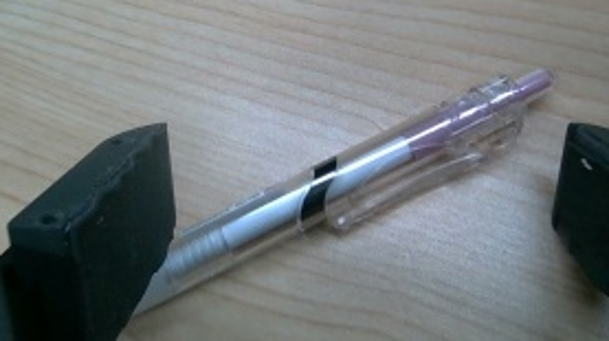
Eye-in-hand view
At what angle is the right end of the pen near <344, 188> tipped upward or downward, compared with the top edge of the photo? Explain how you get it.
Ends: right <558, 87>; left <125, 291>
Result: upward by 25°

